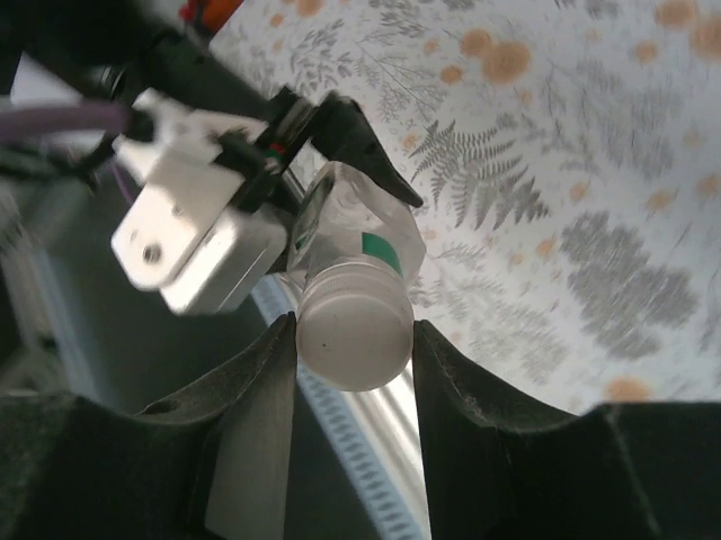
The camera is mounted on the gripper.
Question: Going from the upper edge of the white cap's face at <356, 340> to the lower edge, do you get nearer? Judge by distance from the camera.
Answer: No.

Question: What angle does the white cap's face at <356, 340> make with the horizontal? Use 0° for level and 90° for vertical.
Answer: 37°.

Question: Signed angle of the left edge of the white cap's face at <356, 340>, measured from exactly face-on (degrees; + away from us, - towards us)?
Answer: 0

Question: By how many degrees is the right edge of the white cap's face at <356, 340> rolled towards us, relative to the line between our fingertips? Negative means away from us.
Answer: -1

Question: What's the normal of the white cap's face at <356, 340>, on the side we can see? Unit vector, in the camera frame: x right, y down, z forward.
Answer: [0.01, 0.31, -0.95]

